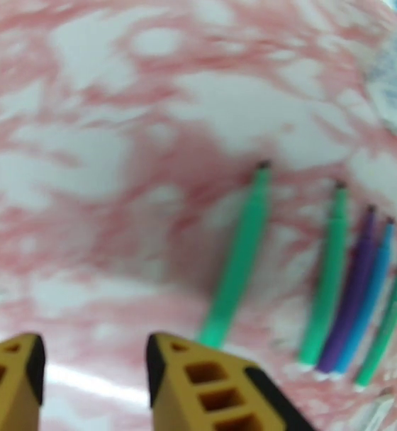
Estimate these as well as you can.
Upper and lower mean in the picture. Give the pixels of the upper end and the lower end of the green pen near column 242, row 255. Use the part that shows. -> column 267, row 161 and column 206, row 345
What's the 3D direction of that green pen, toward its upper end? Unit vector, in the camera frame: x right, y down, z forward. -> (0.31, -0.94, 0.15)
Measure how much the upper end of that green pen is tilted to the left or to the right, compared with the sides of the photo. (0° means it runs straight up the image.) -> 18° right.
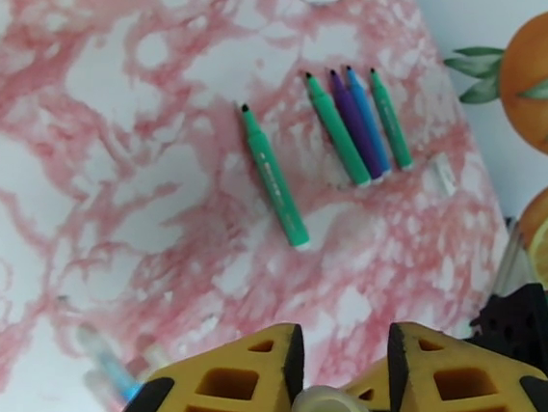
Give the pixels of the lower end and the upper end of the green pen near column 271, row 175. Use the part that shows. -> column 302, row 246 and column 243, row 104
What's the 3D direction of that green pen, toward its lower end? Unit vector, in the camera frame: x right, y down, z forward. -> (0.39, 0.91, 0.15)
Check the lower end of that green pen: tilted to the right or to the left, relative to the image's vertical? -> Right.
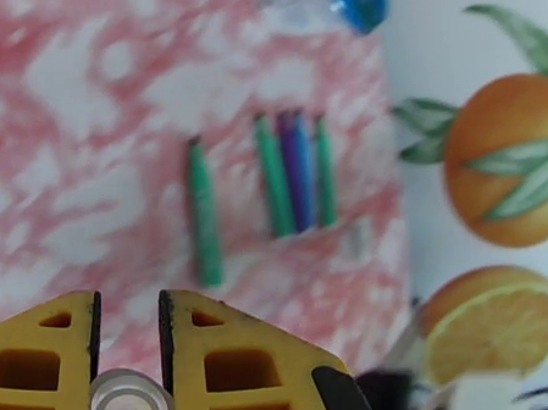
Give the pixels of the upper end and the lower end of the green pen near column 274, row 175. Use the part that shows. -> column 260, row 114 and column 286, row 235
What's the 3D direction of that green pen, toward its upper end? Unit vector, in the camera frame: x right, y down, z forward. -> (-0.22, -0.94, -0.25)
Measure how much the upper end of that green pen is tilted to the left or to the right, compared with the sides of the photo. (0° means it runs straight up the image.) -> 12° left.
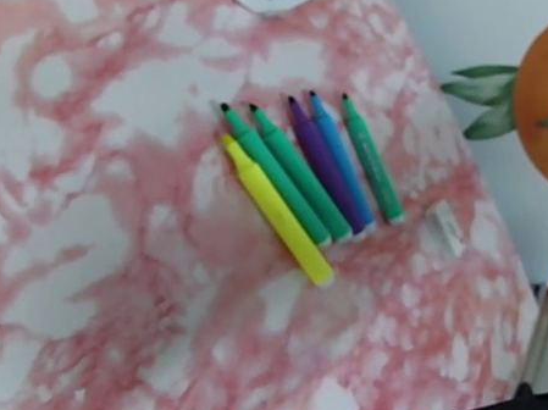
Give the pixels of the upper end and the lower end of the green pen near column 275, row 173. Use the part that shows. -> column 222, row 103 and column 328, row 243
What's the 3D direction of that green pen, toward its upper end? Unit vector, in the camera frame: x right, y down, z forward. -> (-0.61, -0.77, -0.19)
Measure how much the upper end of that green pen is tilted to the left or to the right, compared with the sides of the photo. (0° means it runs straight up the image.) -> 37° left.
